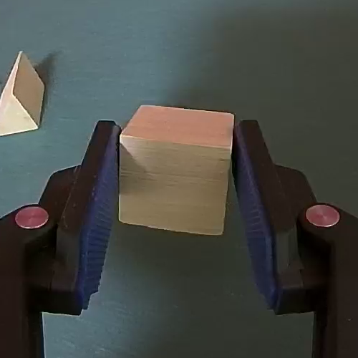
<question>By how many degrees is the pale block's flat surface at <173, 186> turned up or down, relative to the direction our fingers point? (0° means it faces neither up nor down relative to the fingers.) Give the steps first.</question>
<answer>Normal (right, down, forward): x=-0.22, y=0.47, z=-0.85
Fingers: x=0.00, y=-0.59, z=0.81
Result: up by 7°</answer>
